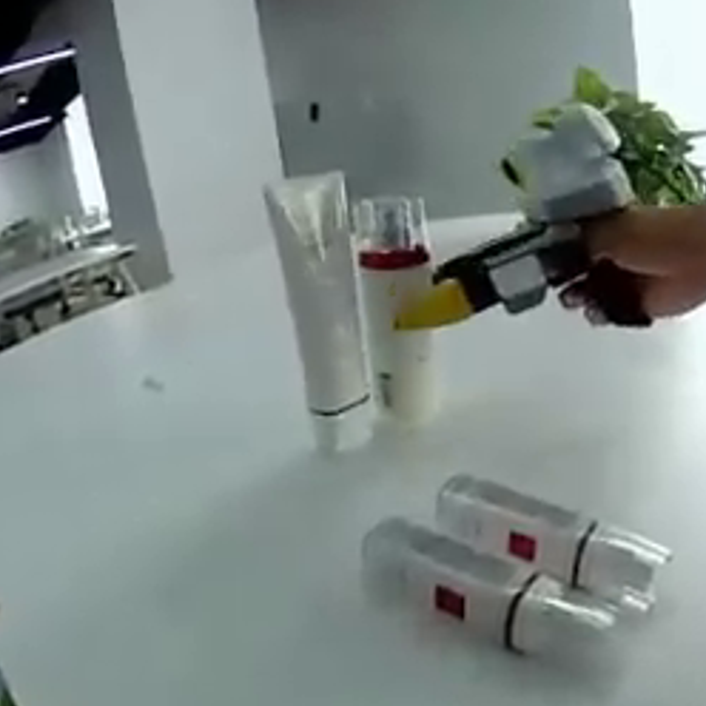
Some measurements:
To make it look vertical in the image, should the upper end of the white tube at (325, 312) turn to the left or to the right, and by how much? turn it to the right by 9°
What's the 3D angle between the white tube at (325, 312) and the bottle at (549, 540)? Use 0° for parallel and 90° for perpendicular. 89°
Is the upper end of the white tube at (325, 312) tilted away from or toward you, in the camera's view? toward me
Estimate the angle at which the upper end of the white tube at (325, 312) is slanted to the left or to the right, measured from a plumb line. 0°
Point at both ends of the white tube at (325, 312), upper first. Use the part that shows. (303, 176) and (345, 450)
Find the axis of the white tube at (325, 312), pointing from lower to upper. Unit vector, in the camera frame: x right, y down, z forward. x=-0.12, y=-0.94, z=-0.32
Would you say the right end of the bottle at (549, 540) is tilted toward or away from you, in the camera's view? toward me
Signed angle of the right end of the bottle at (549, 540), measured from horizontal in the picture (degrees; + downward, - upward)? 21
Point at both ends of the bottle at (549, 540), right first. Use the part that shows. (659, 585) and (437, 498)
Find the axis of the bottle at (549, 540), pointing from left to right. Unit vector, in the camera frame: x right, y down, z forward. x=0.77, y=0.13, z=-0.63
